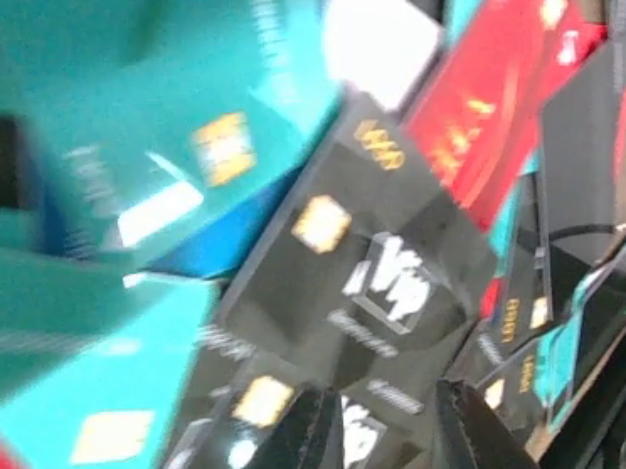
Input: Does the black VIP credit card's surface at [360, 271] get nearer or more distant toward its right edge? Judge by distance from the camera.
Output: More distant.
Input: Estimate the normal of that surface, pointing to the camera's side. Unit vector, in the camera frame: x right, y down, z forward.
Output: x=0.67, y=0.31, z=-0.67
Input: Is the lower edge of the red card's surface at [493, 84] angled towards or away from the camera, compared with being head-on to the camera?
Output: Away.
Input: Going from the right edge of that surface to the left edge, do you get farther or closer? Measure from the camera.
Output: Closer.
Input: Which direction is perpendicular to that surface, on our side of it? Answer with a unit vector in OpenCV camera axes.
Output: x=0.69, y=0.27, z=-0.67
